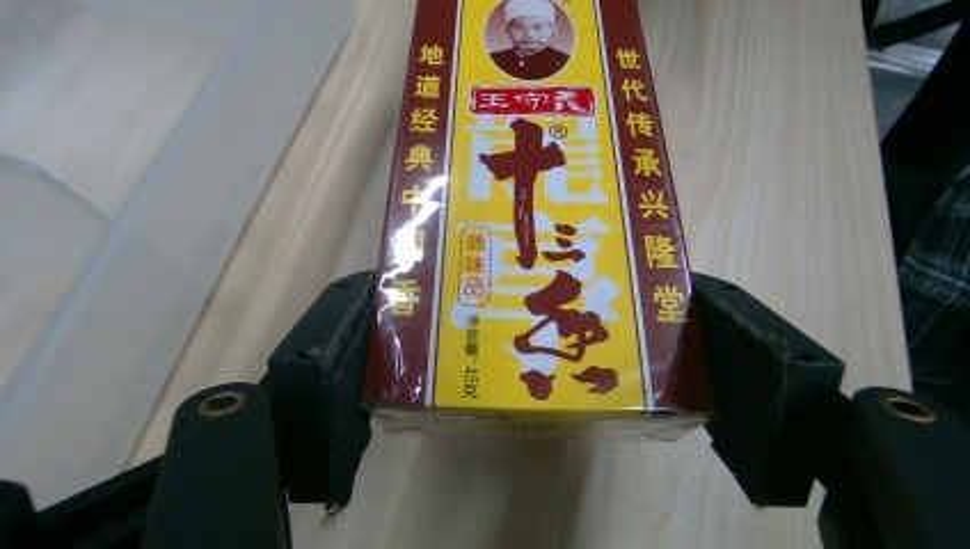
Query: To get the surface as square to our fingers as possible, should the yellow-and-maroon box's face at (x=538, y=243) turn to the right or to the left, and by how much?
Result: 0°
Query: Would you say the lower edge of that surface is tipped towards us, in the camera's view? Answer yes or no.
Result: yes
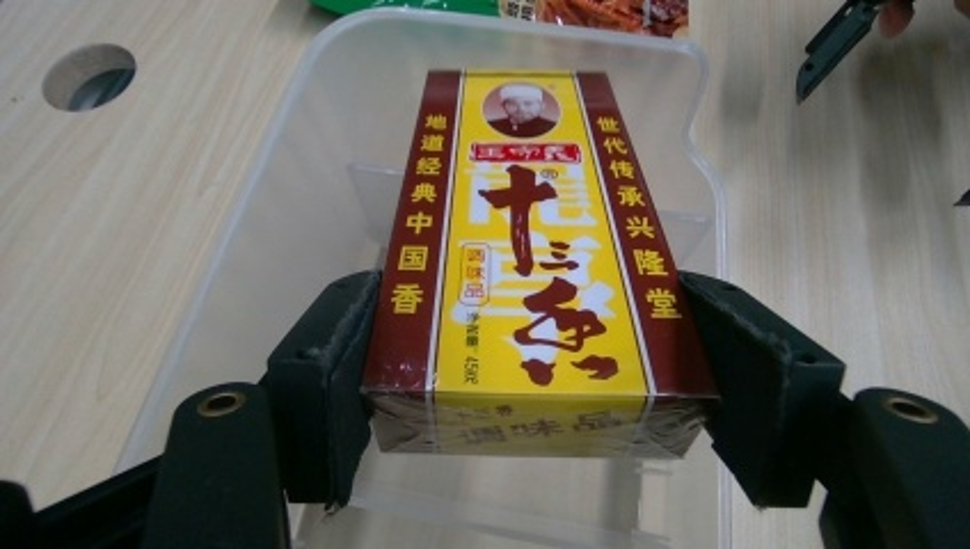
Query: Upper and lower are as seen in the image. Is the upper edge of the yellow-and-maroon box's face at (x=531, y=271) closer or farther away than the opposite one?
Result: farther away
